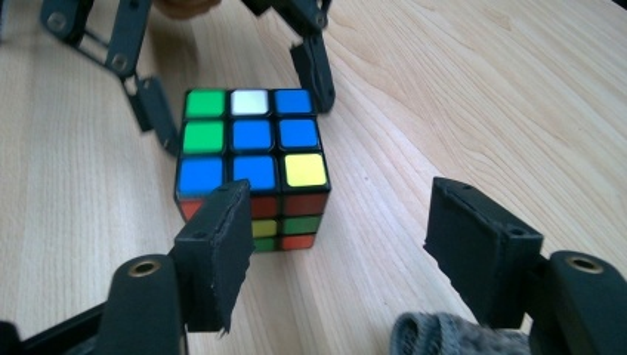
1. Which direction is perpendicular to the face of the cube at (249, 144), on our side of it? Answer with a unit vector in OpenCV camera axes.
(0.13, -0.54, -0.83)
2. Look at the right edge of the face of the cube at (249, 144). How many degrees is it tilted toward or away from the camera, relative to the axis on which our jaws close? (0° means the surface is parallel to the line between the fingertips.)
Away by 7°
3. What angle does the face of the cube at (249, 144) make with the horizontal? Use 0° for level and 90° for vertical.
1°
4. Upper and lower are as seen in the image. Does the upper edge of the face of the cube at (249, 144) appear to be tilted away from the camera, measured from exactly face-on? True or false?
True
